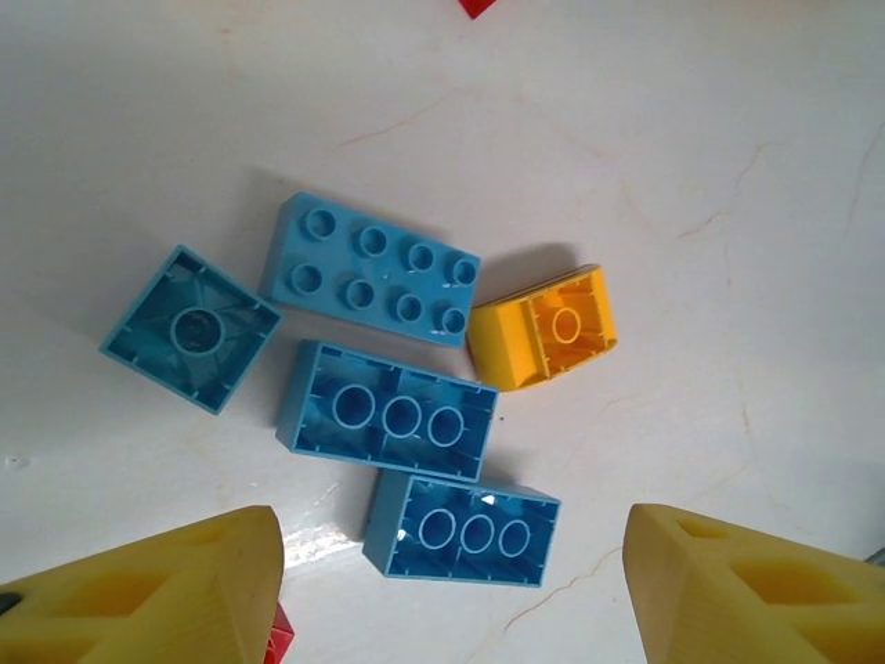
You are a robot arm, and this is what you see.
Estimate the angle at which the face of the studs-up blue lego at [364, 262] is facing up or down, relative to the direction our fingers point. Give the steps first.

Normal (right, down, forward): [0.50, 0.01, -0.86]
Fingers: [0.01, -0.43, 0.90]
Result: 25° up.

